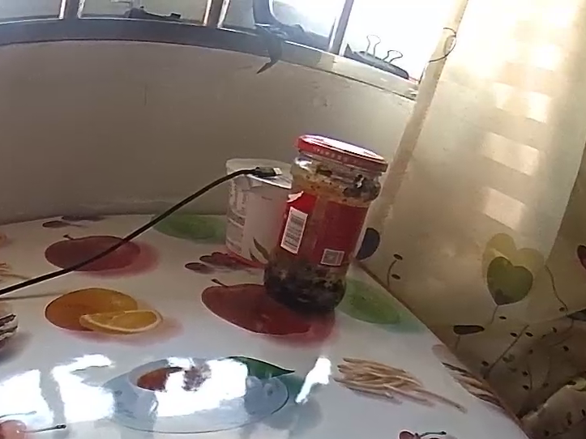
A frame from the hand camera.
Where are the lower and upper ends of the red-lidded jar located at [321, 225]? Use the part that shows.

[297, 310] and [344, 142]

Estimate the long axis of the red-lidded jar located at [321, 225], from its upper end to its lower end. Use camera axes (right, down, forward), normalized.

(-0.24, 0.94, 0.25)

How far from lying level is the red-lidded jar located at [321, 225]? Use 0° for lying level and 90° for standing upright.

88 deg

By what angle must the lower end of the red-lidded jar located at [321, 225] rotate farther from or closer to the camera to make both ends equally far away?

turn it 15 deg closer to the camera

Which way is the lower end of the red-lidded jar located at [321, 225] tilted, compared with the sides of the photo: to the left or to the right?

to the left

